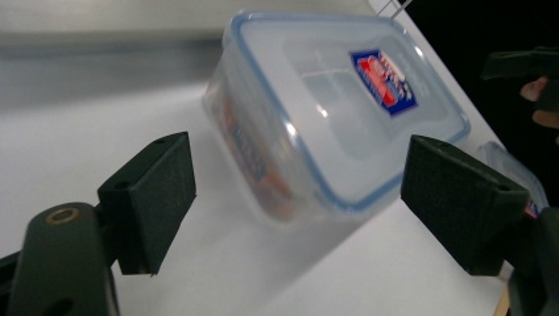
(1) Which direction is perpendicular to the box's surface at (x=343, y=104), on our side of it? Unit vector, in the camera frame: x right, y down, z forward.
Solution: (0.48, -0.40, -0.78)
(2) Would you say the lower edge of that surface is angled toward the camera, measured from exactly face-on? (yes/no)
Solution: Yes
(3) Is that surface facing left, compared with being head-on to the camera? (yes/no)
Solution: No
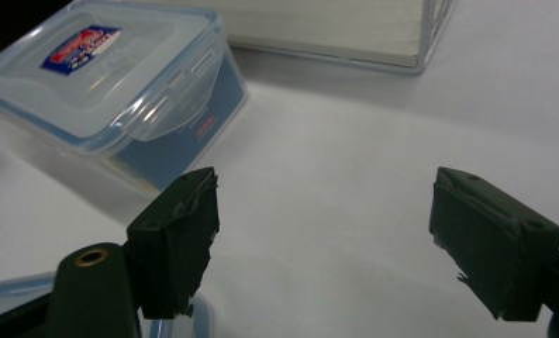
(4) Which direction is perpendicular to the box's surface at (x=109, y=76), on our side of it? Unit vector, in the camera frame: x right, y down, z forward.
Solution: (-0.28, -0.51, -0.82)
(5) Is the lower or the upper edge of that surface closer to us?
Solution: Lower
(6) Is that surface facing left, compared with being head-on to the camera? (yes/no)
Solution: Yes
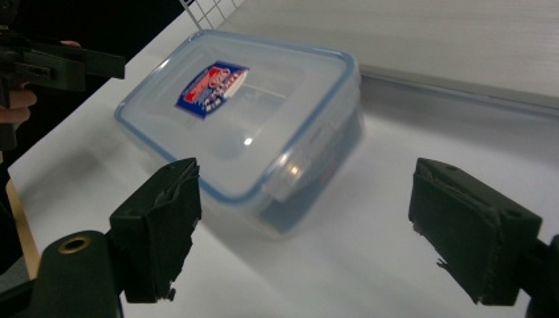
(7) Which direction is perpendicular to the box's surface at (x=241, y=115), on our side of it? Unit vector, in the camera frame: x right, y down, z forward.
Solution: (-0.38, -0.49, -0.78)
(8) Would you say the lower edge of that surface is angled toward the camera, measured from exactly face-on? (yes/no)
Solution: Yes
